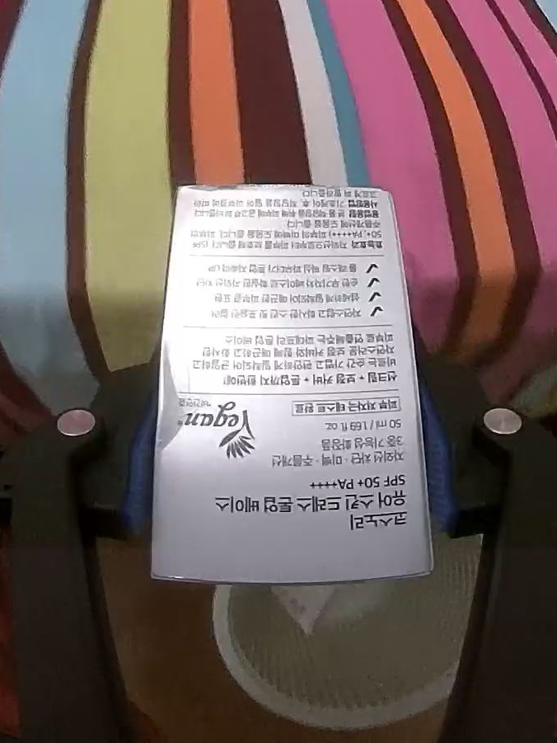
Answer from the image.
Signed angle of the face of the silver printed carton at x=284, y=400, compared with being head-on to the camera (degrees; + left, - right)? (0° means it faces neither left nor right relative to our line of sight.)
2
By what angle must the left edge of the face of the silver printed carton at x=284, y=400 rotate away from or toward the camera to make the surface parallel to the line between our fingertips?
turn it toward the camera by 3 deg
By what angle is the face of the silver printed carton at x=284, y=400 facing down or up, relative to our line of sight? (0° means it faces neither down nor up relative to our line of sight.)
up by 11 deg
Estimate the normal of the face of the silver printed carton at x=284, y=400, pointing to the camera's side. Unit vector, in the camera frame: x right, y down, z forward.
[-0.05, -0.25, -0.97]
